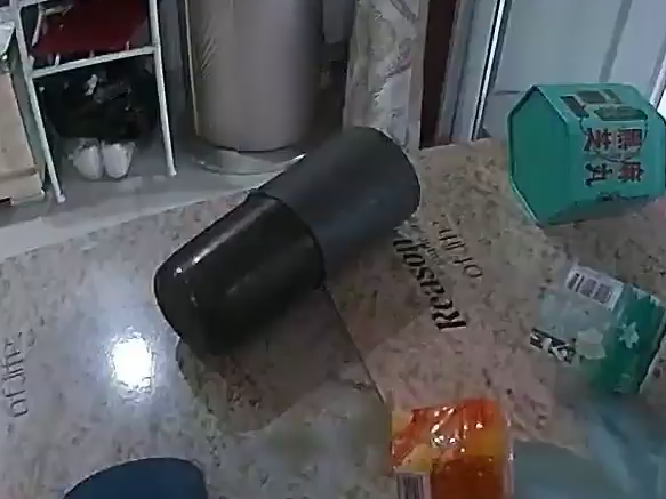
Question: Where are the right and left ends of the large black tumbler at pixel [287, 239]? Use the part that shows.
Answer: [406, 152] and [173, 331]

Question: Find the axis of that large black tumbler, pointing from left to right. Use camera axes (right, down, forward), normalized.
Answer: x=0.69, y=-0.55, z=0.46

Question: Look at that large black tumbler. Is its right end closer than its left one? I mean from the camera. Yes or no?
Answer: no

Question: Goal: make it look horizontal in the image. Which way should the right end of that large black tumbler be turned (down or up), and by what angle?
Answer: turn it 38° down

